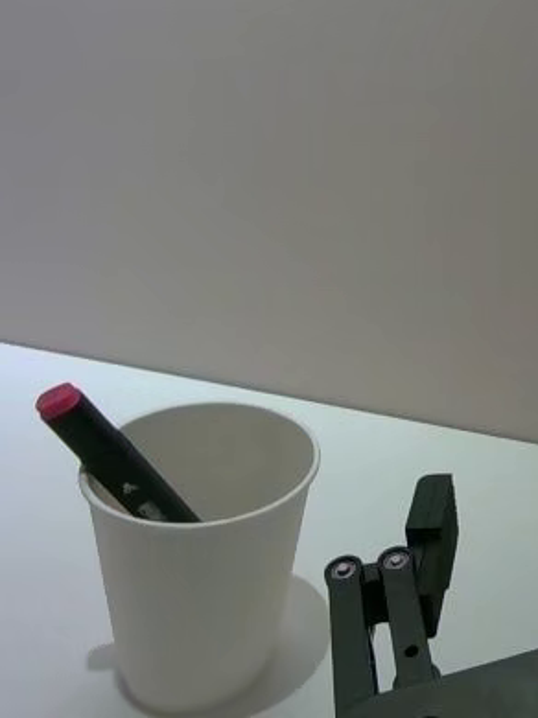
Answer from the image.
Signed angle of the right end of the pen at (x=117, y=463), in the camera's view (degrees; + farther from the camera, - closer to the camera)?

26

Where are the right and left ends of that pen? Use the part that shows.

(x=186, y=530) and (x=45, y=392)

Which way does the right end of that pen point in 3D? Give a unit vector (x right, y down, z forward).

x=0.52, y=0.73, z=0.44

